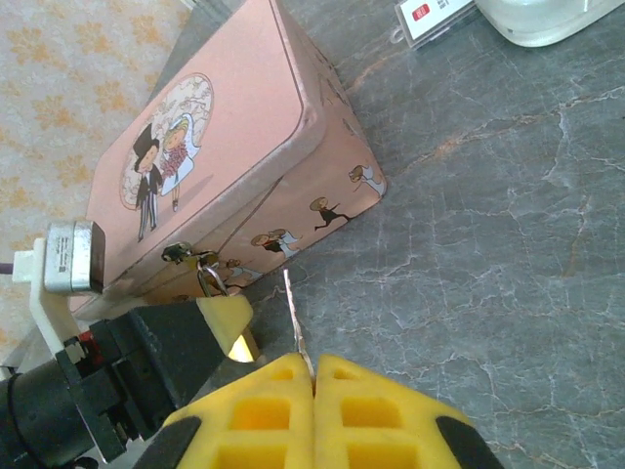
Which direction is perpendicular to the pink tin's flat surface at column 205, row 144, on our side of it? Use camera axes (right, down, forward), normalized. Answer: [-0.61, -0.35, -0.71]
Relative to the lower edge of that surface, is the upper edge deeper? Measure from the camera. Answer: Yes
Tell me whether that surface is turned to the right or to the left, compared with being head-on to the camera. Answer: To the left
